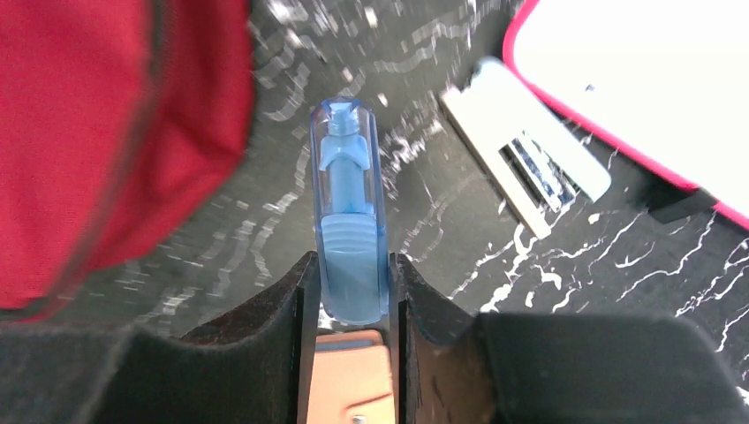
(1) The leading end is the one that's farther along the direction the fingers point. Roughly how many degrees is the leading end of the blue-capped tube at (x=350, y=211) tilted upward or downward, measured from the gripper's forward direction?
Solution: Upward by 50°.
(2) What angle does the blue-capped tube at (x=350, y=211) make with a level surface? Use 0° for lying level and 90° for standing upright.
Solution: 3°.
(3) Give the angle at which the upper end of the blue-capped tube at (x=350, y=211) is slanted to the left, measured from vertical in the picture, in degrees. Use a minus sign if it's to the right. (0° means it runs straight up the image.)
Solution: 5
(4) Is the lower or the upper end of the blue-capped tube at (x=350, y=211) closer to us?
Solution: The upper end.
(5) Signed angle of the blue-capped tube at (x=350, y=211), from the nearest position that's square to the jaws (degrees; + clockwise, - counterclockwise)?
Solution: -5
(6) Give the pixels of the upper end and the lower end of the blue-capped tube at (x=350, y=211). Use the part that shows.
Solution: (x=341, y=97) and (x=359, y=325)
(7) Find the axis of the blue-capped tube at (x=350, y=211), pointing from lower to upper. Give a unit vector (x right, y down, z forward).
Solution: (-0.07, -0.98, -0.16)
